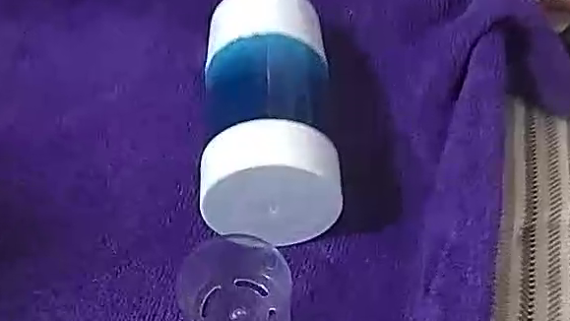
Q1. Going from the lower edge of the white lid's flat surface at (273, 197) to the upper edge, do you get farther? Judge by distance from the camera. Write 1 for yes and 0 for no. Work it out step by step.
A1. Normal (right, down, forward): x=0.01, y=0.72, z=-0.69
Result: 0

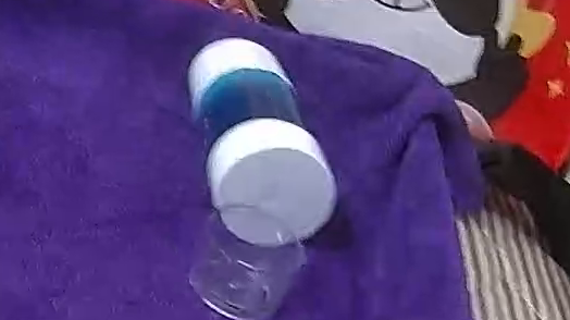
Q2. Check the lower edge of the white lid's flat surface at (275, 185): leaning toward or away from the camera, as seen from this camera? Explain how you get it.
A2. Normal (right, down, forward): x=0.18, y=0.47, z=-0.86
Result: away

